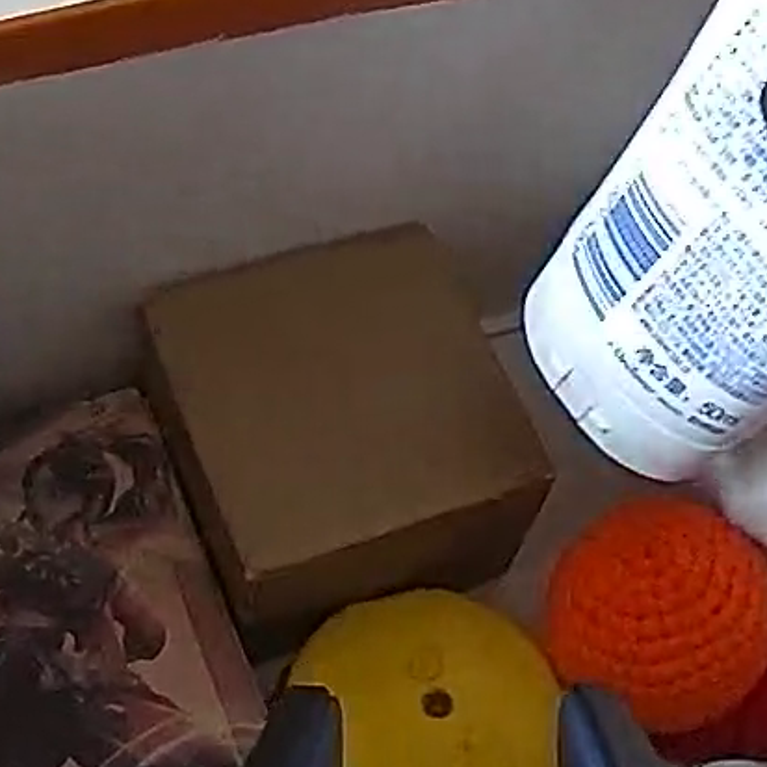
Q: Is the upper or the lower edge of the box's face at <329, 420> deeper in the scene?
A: Upper.
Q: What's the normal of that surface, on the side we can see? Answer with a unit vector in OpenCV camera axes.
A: [0.14, -0.51, -0.85]
